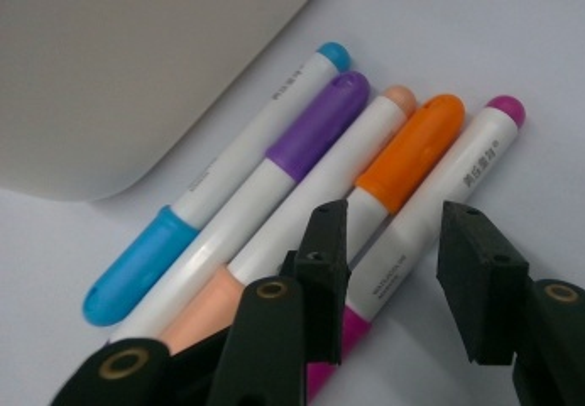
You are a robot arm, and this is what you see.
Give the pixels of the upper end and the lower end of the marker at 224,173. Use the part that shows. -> 339,45 and 91,322
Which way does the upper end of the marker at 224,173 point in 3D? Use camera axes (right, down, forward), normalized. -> [0.65, -0.76, 0.02]
